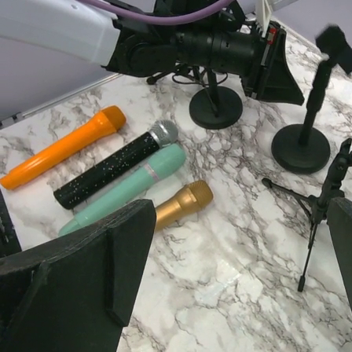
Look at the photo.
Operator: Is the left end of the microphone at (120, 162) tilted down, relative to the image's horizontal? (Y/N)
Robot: Y
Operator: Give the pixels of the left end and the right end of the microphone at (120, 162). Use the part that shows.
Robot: (60, 204) and (174, 124)
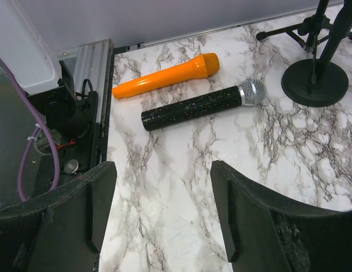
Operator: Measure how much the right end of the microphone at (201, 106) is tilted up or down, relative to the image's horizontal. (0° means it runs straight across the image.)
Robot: 16 deg up
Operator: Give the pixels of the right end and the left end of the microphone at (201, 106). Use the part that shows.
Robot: (265, 88) and (142, 123)
